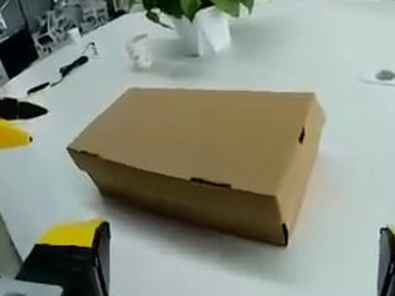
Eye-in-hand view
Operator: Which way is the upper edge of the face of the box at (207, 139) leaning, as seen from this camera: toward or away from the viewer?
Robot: away from the viewer
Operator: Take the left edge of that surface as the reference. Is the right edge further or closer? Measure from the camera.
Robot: closer
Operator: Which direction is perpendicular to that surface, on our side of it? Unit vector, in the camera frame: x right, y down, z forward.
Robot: [-0.29, -0.74, -0.60]
